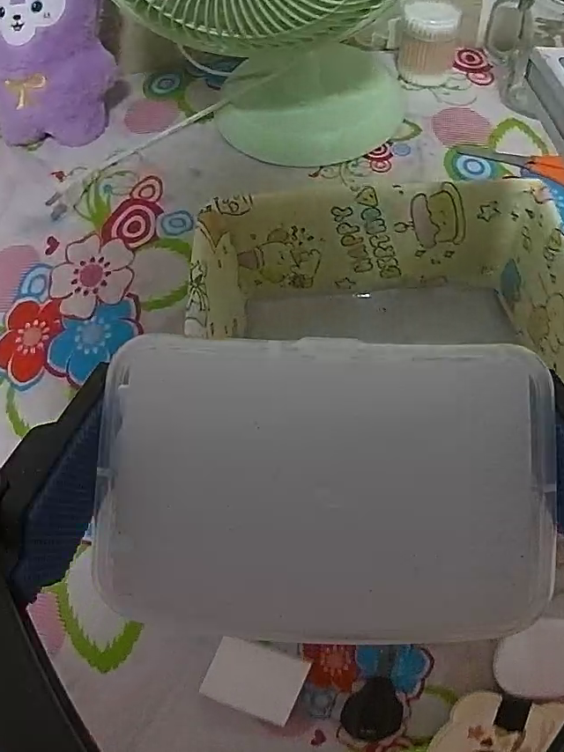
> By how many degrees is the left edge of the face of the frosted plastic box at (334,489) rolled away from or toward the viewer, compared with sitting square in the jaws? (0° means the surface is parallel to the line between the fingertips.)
3 degrees away from the viewer
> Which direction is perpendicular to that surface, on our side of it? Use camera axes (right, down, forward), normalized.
(-0.10, -0.15, -0.98)
